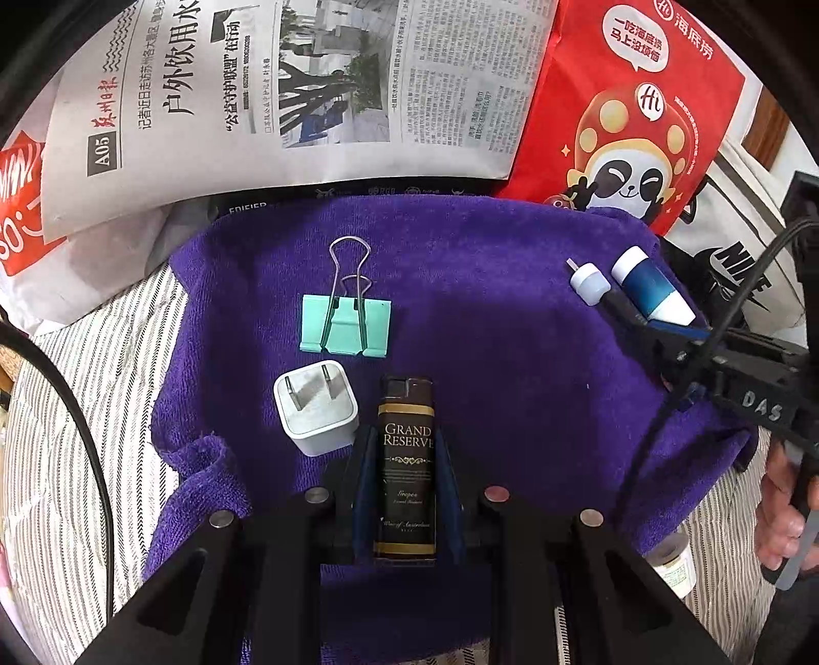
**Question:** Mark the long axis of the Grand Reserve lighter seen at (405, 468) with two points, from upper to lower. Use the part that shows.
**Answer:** (403, 377) and (408, 559)

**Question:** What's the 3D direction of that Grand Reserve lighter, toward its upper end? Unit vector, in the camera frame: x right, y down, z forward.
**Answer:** [-0.03, -0.80, 0.60]

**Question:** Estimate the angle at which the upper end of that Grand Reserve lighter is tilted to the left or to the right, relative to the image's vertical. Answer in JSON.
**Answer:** {"direction": "left", "degrees": 1}

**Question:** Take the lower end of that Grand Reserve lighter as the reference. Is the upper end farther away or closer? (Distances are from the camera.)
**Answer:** farther away

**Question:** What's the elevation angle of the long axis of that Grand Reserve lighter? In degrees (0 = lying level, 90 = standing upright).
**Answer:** 2°

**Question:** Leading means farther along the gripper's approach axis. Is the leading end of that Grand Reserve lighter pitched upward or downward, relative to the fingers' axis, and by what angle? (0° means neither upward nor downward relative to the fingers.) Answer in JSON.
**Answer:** {"direction": "up", "degrees": 42}

